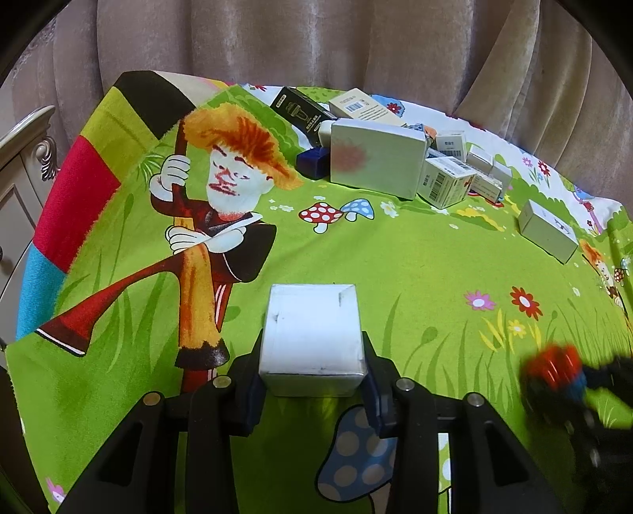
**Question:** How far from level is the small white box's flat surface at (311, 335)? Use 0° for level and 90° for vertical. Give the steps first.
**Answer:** Normal (right, down, forward): [0.00, -0.73, -0.69]
Up: [0.05, -0.69, -0.72]
Result: 3°

